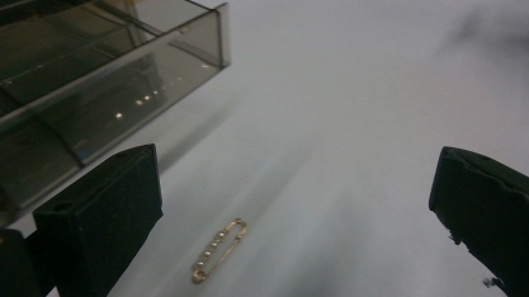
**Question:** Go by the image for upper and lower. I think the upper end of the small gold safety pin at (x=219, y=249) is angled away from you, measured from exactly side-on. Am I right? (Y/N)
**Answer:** Y

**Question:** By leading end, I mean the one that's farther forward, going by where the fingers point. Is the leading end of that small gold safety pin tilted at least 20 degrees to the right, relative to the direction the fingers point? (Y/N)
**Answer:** Y

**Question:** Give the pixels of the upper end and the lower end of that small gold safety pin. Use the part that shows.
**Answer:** (x=243, y=221) and (x=191, y=280)

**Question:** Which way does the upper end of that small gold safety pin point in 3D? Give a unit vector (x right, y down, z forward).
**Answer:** (0.60, -0.60, 0.53)

